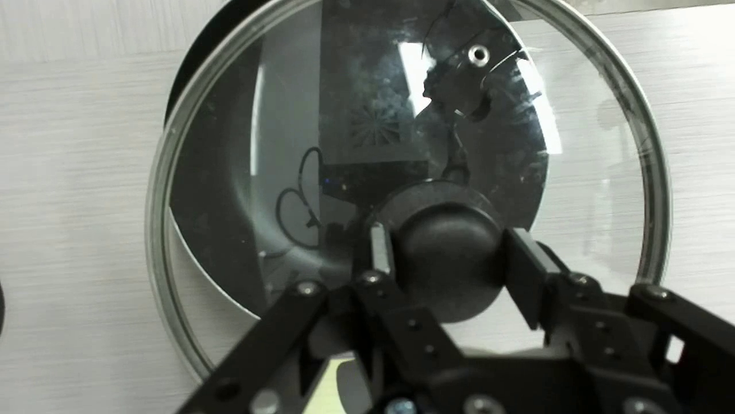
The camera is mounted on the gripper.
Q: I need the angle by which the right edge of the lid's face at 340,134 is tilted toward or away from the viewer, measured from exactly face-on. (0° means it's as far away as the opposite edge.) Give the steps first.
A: Normal (right, down, forward): x=0.00, y=0.18, z=-0.98
Result: 4° toward the viewer
